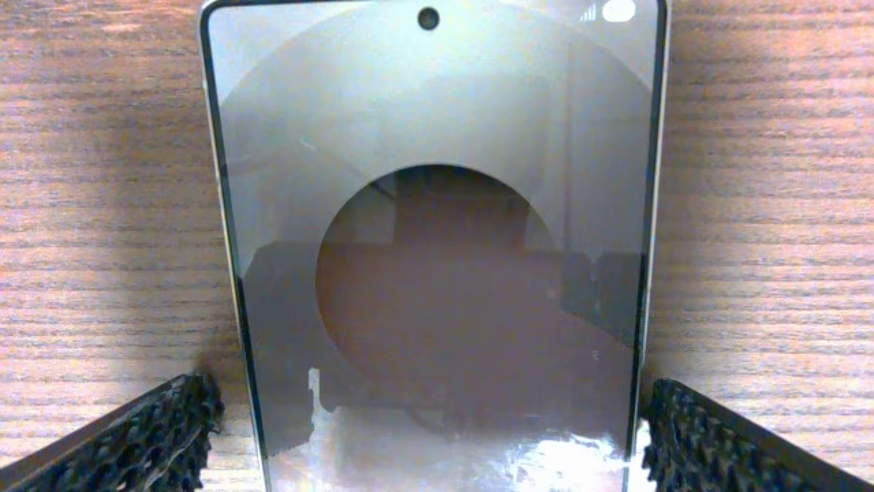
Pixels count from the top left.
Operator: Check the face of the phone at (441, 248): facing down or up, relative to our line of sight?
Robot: down
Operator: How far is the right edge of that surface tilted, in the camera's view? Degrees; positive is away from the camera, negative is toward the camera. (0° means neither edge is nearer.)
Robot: 0
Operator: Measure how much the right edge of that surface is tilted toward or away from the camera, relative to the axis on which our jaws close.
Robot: toward by 1 deg
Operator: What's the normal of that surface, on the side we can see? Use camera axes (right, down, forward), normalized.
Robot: [-0.02, 0.24, -0.97]
